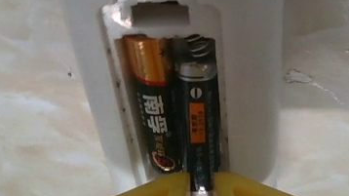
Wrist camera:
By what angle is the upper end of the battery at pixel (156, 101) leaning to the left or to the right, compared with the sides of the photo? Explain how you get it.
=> Ends: upper (145, 33); lower (168, 173)
Result: to the left by 9 deg
